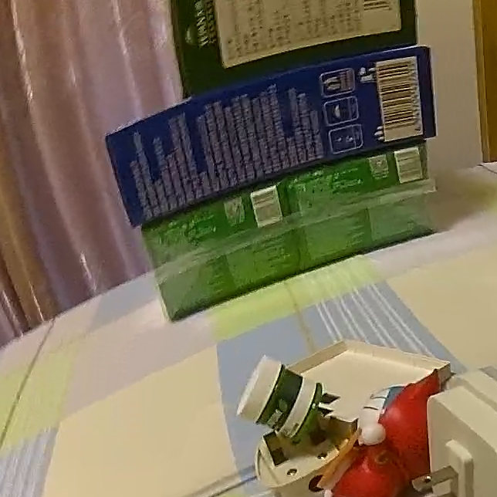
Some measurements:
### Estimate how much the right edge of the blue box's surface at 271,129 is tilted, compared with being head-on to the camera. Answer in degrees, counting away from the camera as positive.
7

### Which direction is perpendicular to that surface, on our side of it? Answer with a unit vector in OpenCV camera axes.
(0.10, 0.27, -0.96)

